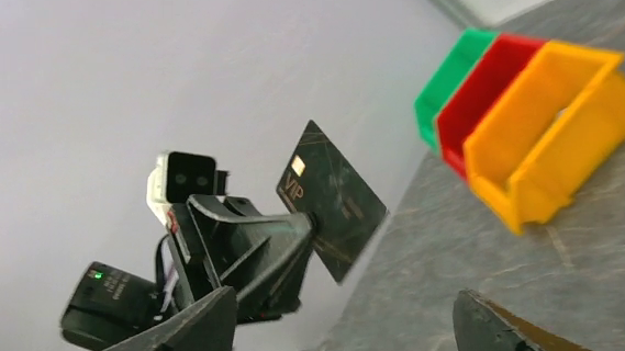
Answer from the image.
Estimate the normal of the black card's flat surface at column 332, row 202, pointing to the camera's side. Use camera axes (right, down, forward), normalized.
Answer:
x=-0.76, y=-0.10, z=-0.64
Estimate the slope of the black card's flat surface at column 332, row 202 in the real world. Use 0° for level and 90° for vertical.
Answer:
33 degrees
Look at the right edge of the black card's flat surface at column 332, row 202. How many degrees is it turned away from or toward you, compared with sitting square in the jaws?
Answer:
toward by 45 degrees
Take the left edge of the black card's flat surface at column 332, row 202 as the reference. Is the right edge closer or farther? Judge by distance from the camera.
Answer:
closer
